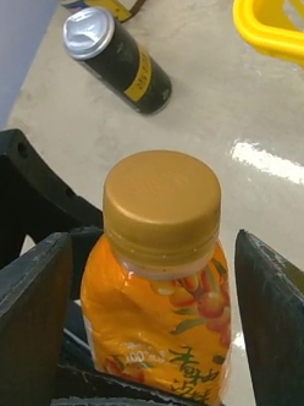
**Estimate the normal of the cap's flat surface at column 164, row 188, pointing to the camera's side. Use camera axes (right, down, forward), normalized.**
[-0.03, -0.74, -0.68]

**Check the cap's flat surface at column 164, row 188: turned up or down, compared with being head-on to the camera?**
up

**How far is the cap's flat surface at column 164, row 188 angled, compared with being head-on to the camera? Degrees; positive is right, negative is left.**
-1

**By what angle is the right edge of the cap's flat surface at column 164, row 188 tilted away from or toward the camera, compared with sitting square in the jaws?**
1 deg toward

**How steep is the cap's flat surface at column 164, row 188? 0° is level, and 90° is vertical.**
44 deg

